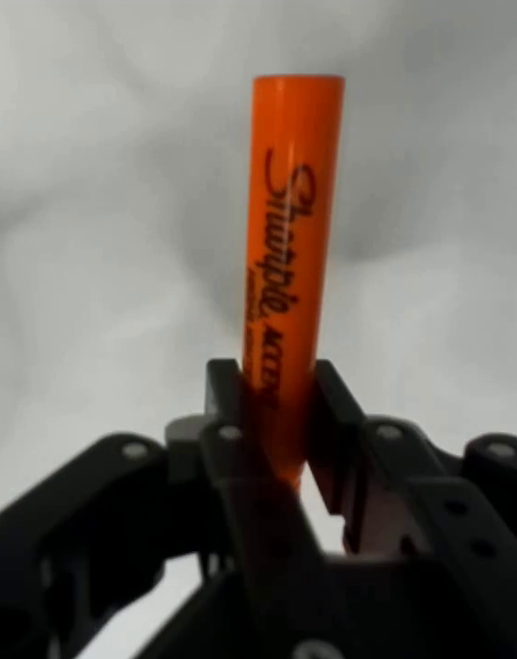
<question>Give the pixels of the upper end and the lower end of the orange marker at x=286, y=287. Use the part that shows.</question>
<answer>x=299, y=75 and x=274, y=488</answer>
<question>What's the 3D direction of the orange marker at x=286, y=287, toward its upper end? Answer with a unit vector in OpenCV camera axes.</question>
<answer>x=0.04, y=-0.93, z=-0.37</answer>
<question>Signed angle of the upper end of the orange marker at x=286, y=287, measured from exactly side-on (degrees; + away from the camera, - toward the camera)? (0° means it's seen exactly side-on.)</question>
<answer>-20</answer>
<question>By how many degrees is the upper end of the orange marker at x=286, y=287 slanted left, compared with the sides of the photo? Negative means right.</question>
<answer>-3</answer>
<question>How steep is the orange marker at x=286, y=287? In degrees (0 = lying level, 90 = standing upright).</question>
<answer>3°</answer>
